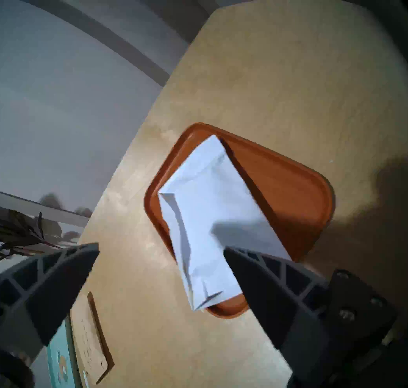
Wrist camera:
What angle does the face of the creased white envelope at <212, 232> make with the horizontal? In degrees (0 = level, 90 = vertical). 6°
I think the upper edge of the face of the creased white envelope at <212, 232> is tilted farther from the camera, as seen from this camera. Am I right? yes
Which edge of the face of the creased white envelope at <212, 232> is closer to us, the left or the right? right
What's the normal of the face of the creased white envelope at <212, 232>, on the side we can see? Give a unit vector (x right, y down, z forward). (-0.51, -0.31, -0.80)
